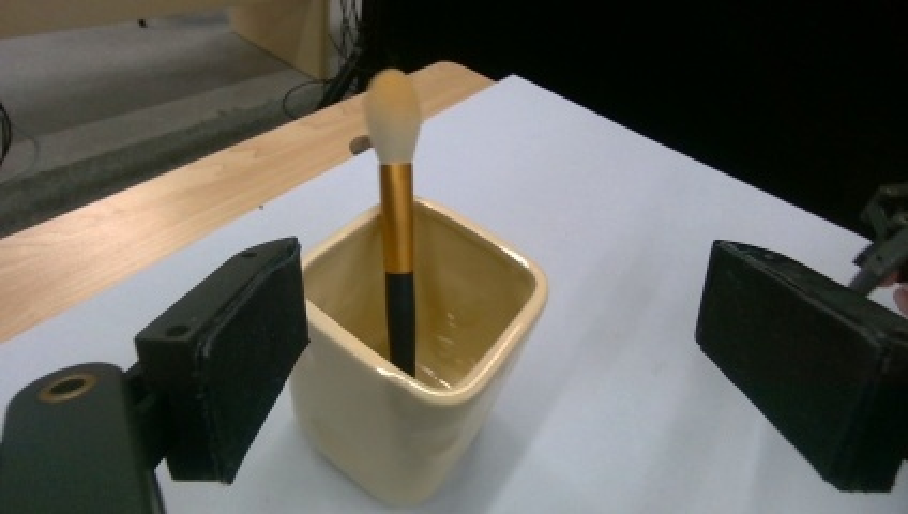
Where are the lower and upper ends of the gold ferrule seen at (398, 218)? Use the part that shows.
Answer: (398, 273) and (398, 163)
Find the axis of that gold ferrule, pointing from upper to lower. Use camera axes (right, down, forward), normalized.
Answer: x=-0.03, y=0.97, z=0.24
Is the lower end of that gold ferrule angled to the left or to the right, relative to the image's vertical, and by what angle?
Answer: 0 degrees
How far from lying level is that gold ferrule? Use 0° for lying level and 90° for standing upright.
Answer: 57 degrees
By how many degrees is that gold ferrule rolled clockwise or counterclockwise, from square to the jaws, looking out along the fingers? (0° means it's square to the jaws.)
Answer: 2 degrees clockwise
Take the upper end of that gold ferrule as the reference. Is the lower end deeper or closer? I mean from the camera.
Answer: Deeper
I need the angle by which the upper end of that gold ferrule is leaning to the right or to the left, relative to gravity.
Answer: 9 degrees to the left
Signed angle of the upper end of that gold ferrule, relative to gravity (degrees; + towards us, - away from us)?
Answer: -32
